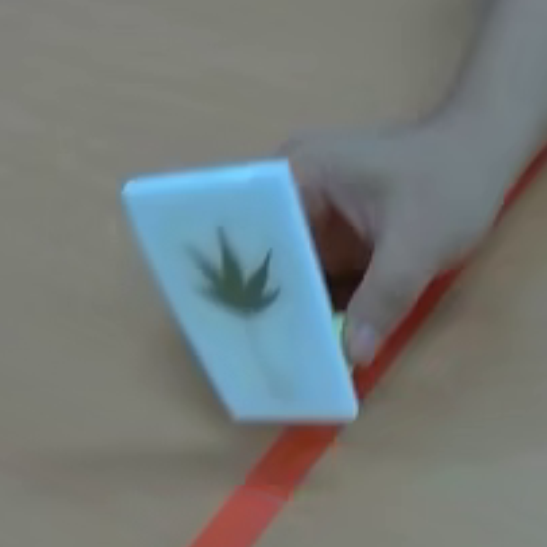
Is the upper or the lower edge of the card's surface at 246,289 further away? Lower.
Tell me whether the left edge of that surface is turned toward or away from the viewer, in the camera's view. Away.
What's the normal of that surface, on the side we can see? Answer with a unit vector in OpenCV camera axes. x=-0.20, y=0.57, z=-0.80
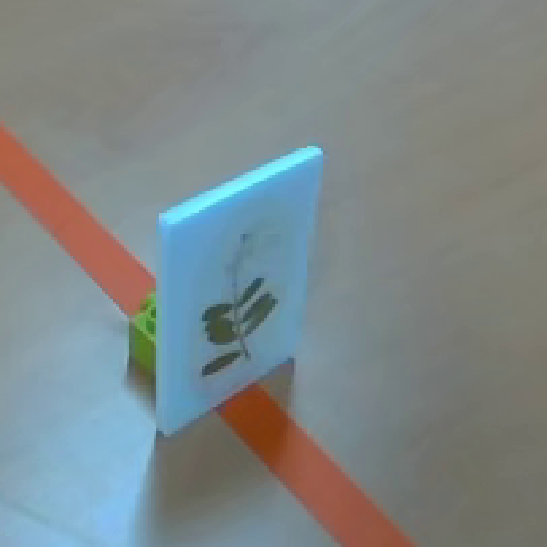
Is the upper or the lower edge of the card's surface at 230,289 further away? Lower.
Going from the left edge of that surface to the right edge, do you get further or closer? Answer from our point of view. Further.
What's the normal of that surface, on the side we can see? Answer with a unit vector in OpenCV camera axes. x=0.65, y=0.53, z=-0.54
